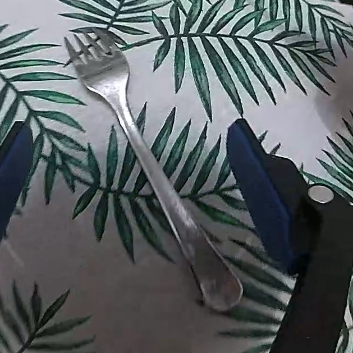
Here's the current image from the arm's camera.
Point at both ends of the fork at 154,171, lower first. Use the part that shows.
231,308 and 82,29
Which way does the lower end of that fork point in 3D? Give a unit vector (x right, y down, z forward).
[0.47, 0.86, -0.17]
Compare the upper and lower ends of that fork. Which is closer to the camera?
lower
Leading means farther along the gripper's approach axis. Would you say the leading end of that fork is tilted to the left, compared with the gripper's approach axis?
yes
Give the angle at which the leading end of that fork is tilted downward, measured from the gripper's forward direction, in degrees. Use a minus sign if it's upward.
-36
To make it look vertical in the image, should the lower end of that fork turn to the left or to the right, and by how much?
turn it left by 28 deg
